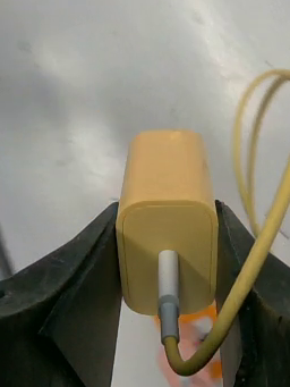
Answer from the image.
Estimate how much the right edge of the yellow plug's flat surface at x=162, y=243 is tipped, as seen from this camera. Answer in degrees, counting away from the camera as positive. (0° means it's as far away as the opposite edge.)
-1
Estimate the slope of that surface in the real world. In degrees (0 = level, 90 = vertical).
27 degrees
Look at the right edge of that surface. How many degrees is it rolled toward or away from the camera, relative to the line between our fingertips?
2 degrees away
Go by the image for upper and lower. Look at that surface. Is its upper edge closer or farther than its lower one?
closer
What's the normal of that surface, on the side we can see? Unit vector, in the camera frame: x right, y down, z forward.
x=-0.05, y=0.46, z=-0.89
